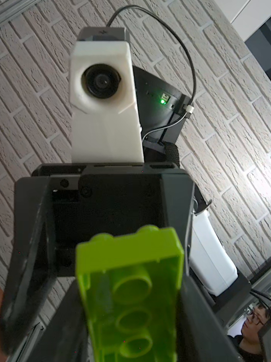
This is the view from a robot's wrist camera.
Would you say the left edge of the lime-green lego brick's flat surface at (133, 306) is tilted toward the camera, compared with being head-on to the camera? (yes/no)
yes
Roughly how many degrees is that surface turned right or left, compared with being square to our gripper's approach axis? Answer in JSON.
{"direction": "right", "degrees": 9}
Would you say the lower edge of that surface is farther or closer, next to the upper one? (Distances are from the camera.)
farther
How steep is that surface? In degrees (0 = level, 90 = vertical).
77°
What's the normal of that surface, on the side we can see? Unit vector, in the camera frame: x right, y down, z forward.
(0.17, 0.50, -0.85)
